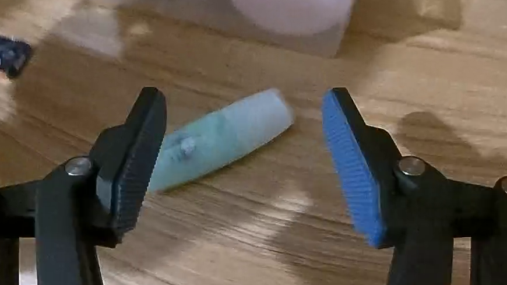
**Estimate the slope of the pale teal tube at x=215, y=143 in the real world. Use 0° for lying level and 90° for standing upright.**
1 deg

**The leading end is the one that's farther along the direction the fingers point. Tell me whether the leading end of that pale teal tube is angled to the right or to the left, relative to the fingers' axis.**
Right

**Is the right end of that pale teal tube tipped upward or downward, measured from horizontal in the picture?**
Up

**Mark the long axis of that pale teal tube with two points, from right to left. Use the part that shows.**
x=288, y=102 and x=142, y=180

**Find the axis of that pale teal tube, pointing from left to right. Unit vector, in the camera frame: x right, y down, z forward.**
[0.85, -0.50, 0.15]

